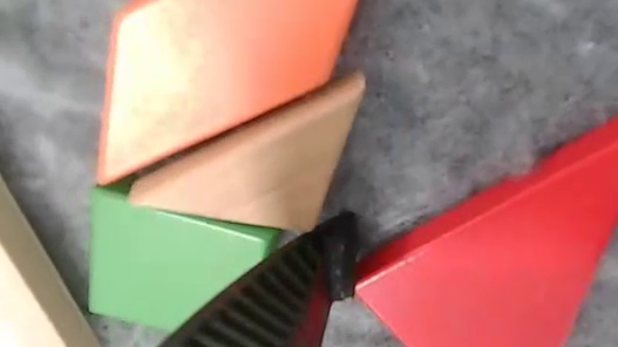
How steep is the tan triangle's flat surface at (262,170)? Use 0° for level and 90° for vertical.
5°
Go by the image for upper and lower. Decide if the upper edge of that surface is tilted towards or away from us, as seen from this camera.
towards
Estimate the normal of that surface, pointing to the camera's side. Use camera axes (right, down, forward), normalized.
(-0.06, 0.58, -0.81)
